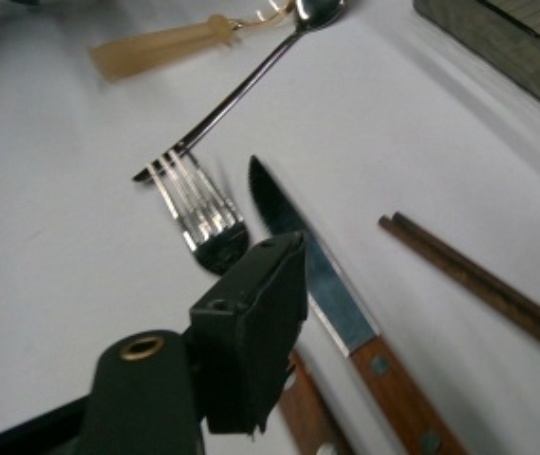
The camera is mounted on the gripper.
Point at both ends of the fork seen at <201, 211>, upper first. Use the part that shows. <164, 152> and <235, 266>
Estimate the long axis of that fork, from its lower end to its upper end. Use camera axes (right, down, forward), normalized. [-0.43, -0.61, 0.67]
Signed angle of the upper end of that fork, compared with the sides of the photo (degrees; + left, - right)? 32
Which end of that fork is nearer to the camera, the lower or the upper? the lower end
